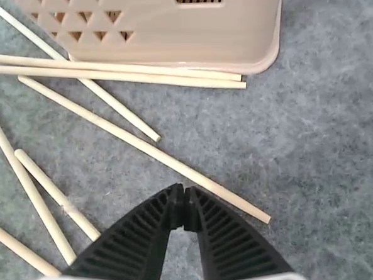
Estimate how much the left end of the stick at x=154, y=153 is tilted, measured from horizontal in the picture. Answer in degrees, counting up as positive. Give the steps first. Ends: left x=19, y=75; right x=269, y=219
Result: 30
